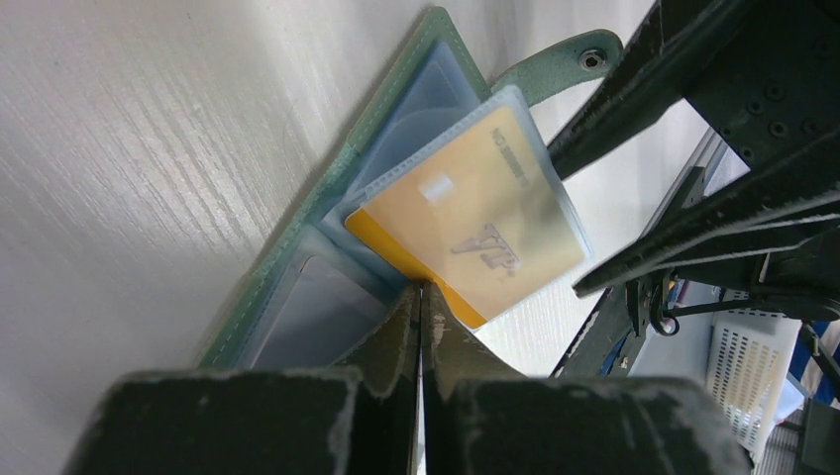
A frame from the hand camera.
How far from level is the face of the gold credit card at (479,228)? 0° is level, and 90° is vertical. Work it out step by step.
Normal (right, down, forward): [0.29, 0.62, -0.72]
Up: [0.72, 0.16, -0.68]
Result: 37 degrees.
